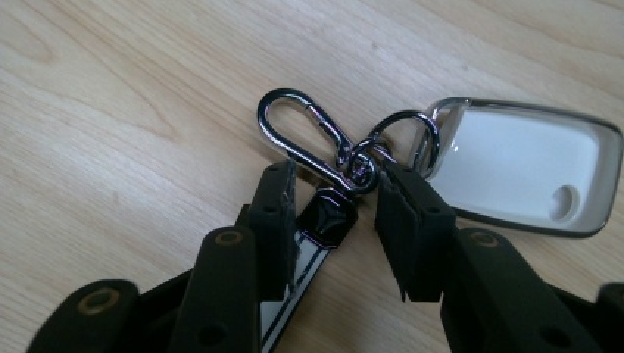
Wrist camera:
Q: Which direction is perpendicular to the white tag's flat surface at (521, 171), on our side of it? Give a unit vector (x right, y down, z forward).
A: (0.01, 0.10, -0.99)
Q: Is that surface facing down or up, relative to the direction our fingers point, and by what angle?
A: Up by 12°
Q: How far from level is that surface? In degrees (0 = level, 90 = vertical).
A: 3°
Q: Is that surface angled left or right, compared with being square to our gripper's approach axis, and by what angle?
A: 0°
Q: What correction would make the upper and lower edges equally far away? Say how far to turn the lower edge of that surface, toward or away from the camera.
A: Turn it toward the camera by 6°
